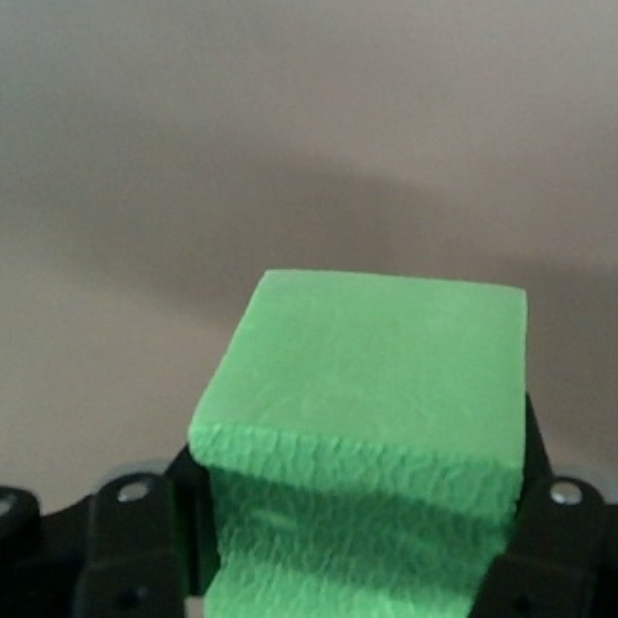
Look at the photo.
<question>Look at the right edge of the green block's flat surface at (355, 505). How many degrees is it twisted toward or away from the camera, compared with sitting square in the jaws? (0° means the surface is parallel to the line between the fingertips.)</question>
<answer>Toward by 7 deg</answer>
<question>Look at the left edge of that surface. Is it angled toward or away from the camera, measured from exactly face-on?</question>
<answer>Away</answer>
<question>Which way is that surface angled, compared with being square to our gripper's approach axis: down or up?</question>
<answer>Down</answer>
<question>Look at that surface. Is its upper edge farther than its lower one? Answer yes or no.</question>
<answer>No</answer>
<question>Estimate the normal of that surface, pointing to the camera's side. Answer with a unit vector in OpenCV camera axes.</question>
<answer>[-0.25, 0.48, -0.84]</answer>
